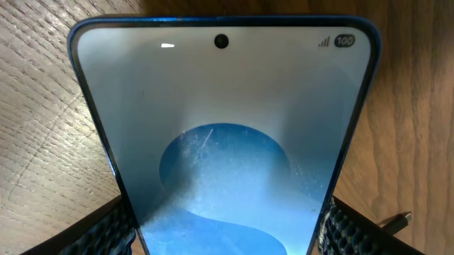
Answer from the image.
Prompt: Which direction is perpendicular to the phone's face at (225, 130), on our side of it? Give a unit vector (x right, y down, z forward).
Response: x=-0.05, y=0.49, z=-0.87

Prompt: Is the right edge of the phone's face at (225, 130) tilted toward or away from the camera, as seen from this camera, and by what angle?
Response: 4 deg toward

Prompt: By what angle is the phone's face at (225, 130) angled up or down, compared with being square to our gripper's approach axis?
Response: 4 deg down

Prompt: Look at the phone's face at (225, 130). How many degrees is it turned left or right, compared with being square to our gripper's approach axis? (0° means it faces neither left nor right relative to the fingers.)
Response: 2 deg left

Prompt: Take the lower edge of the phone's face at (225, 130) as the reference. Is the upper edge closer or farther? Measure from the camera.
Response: closer

